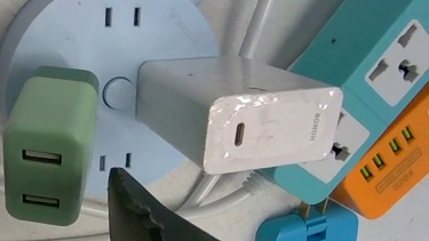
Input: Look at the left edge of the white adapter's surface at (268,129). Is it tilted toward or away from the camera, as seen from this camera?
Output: toward the camera
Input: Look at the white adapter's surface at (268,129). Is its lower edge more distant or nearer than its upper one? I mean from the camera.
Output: more distant
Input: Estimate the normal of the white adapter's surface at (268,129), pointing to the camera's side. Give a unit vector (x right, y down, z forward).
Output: x=0.54, y=0.33, z=-0.78
